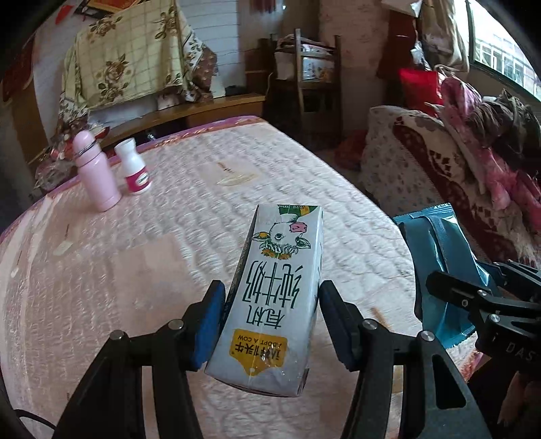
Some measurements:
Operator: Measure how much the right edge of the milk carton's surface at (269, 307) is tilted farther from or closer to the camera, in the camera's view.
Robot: 8 deg closer.
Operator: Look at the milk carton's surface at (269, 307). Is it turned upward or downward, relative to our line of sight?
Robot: Up.
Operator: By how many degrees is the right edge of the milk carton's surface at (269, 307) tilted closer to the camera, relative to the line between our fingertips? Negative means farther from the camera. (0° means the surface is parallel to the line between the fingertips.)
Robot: 8
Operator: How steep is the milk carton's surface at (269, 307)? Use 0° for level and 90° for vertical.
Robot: 5 deg.
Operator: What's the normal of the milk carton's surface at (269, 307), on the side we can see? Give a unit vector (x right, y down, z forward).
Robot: x=-0.12, y=-0.71, z=-0.69
